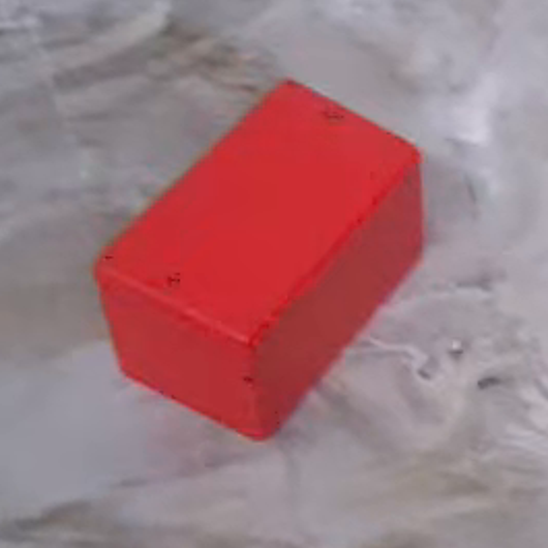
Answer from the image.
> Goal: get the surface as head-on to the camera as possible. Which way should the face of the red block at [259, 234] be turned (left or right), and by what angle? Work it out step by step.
Normal (right, down, forward): x=-0.03, y=-0.64, z=-0.77
Result: Turn it 2 degrees right.
